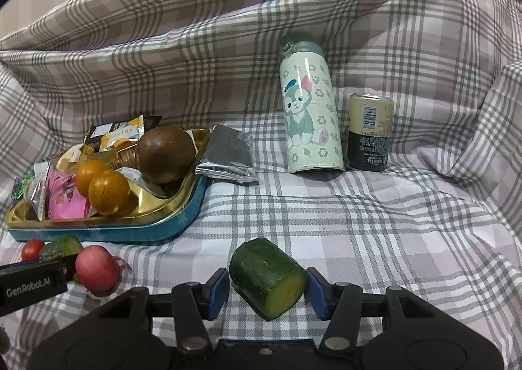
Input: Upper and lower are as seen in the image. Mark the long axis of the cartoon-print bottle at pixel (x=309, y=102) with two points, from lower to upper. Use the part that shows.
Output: (x=317, y=173) and (x=297, y=32)
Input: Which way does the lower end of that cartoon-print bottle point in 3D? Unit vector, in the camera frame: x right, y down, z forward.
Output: x=0.06, y=0.99, z=-0.15
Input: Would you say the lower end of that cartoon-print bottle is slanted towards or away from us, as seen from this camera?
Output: towards
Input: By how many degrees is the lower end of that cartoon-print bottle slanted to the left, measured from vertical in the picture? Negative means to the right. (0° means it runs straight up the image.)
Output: -8
